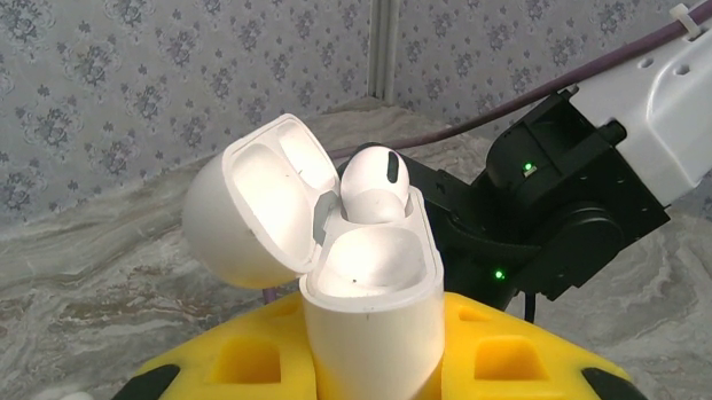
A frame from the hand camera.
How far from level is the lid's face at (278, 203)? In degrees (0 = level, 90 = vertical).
56 degrees.
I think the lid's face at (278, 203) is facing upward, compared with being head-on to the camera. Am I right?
Yes.
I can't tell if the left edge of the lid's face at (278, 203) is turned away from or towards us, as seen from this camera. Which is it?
Towards us.
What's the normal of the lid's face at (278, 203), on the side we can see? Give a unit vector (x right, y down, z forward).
[0.84, -0.49, -0.23]
